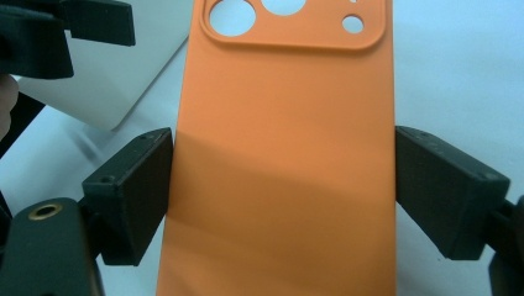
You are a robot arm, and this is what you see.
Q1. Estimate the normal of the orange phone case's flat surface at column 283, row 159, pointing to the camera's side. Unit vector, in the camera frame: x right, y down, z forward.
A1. (-0.05, -0.10, -0.99)

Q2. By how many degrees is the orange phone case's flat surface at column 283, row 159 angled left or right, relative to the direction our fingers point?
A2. left by 3°

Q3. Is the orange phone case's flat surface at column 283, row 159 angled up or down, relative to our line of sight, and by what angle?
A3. up by 3°

